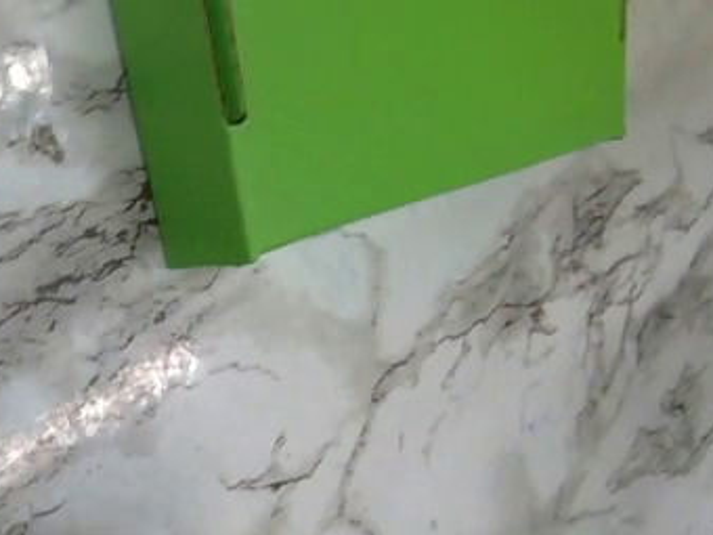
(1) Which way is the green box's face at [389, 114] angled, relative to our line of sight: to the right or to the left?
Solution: right
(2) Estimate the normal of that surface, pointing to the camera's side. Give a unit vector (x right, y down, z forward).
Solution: x=0.74, y=0.00, z=-0.68
